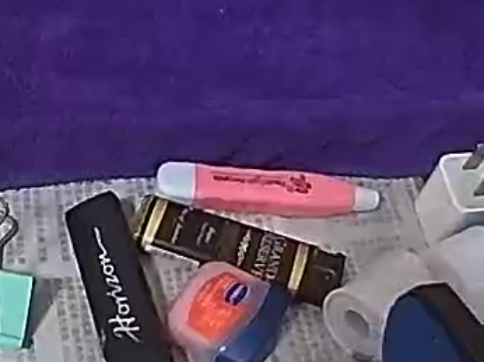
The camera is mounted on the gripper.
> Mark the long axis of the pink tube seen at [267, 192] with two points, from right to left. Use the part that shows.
[379, 200] and [154, 182]
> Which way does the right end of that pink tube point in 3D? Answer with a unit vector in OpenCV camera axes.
(0.97, 0.09, 0.23)
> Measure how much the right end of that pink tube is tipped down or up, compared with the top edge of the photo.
down by 5 degrees
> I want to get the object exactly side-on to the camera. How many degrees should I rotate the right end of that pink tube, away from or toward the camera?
turn it toward the camera by 15 degrees
